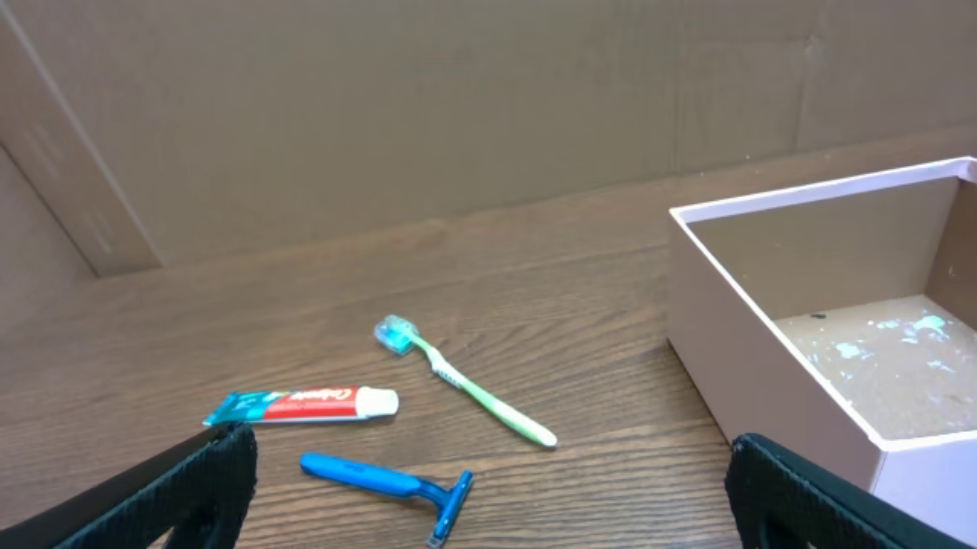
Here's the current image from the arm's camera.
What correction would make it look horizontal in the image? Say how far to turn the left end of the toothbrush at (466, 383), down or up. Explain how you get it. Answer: Ends: left (381, 319); right (553, 449)
Result: turn it down by 37°
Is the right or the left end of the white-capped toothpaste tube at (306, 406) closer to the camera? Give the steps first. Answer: Ends: left (204, 410); right (397, 402)
Axis, right to left (right, down, forward): x=-0.96, y=0.10, z=0.26
Result: right
